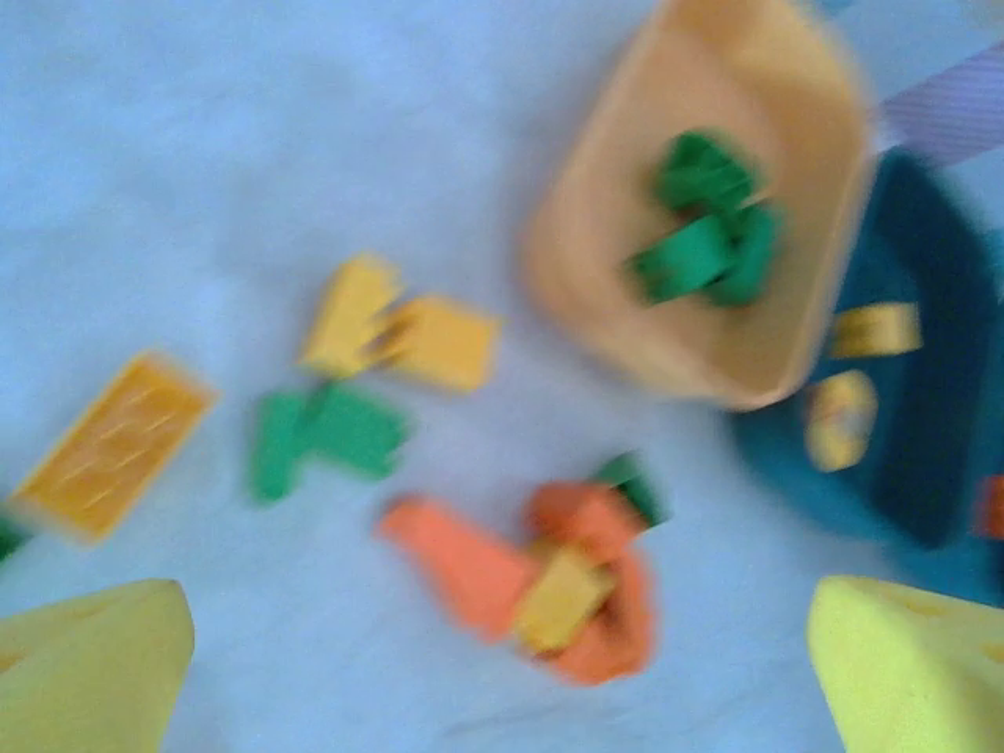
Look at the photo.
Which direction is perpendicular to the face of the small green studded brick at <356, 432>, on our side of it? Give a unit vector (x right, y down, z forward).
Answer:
(0.48, -0.10, -0.87)
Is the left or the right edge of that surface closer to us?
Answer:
left
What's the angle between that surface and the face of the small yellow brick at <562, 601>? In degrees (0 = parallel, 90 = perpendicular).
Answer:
2°
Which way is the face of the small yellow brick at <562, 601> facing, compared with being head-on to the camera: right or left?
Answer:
right
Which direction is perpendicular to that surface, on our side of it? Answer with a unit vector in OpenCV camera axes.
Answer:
(0.45, -0.12, -0.89)
